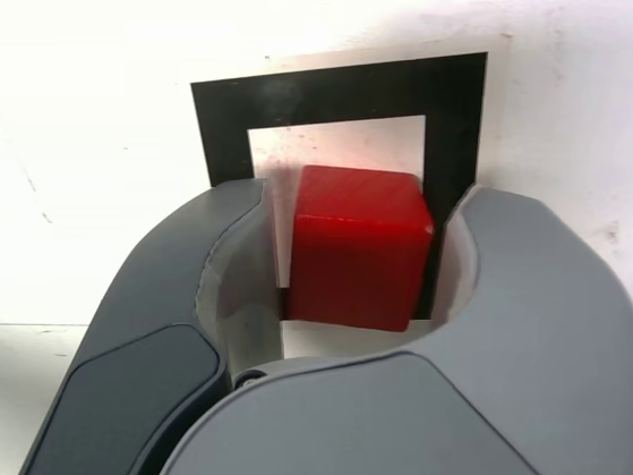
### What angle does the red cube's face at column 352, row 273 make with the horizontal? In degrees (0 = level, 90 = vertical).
4°

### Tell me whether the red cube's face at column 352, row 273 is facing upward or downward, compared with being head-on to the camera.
down

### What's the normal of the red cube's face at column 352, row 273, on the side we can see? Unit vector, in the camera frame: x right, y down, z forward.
(-0.04, 0.56, -0.83)

